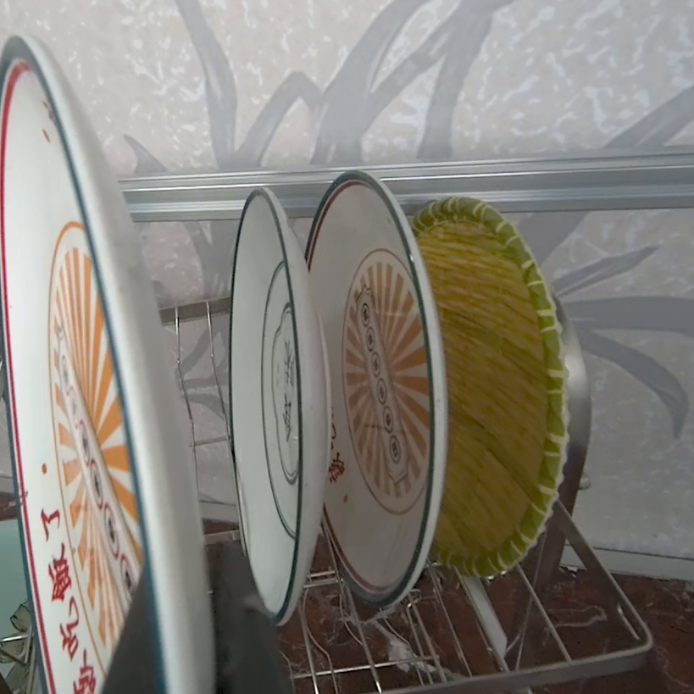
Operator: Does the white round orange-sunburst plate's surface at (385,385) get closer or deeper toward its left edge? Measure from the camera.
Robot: Deeper
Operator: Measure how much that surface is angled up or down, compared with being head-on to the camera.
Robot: 4° down
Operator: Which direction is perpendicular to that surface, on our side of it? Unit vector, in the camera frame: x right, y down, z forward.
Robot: (-0.94, 0.01, -0.33)
